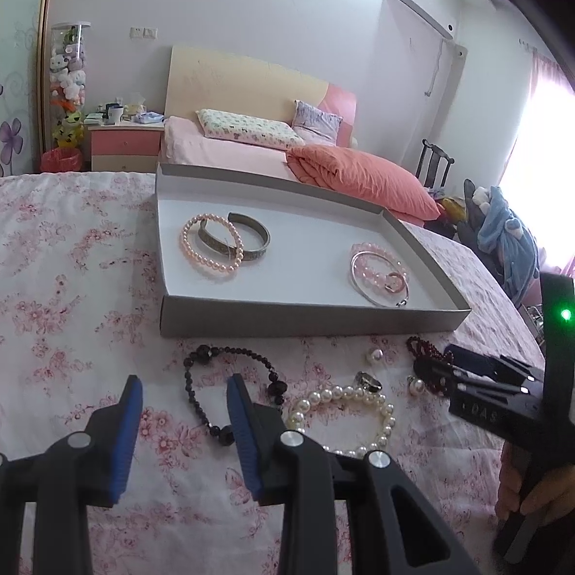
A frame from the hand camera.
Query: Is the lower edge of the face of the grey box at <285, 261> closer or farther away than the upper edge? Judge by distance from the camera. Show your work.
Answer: Normal (right, down, forward): (0.37, -0.71, -0.60)
Result: closer
